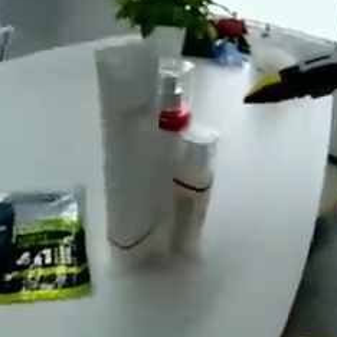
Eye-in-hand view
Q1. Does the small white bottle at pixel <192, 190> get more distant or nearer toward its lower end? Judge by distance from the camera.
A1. More distant.

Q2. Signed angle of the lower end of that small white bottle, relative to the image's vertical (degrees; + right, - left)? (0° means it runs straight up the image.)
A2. -10

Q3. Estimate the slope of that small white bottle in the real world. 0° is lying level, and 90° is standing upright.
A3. 87°.

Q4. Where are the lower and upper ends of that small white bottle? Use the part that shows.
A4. <180, 253> and <202, 126>

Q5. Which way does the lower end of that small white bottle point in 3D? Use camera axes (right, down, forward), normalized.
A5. [-0.10, 0.87, 0.48]

